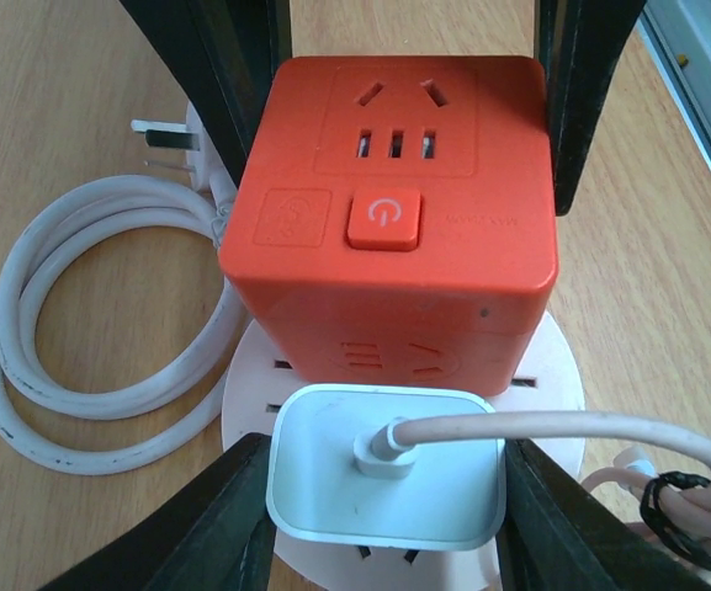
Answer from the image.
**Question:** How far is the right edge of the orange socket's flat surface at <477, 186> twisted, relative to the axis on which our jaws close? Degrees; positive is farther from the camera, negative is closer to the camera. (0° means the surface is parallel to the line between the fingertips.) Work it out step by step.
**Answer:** Normal (right, down, forward): [-0.14, -0.45, -0.88]
Line between the fingertips: [1.00, 0.01, -0.07]
Result: -4

